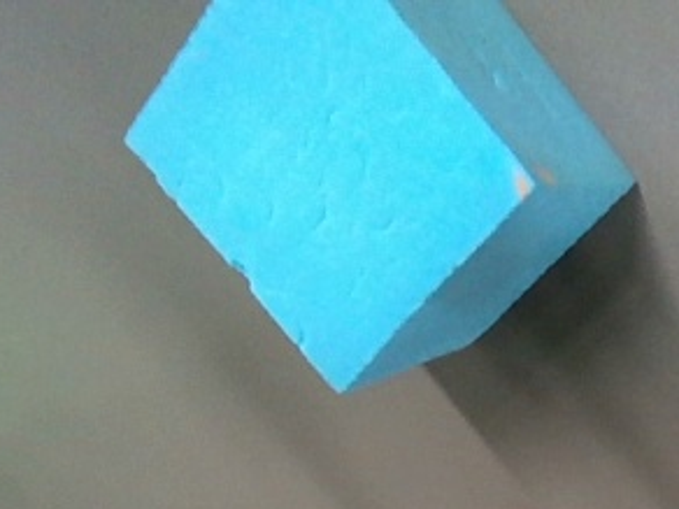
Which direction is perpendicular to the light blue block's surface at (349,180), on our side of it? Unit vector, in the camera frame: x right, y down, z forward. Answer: (-0.53, 0.11, -0.84)
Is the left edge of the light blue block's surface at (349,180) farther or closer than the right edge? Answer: Farther.
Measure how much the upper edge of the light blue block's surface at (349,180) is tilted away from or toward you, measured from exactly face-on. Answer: 3° toward.
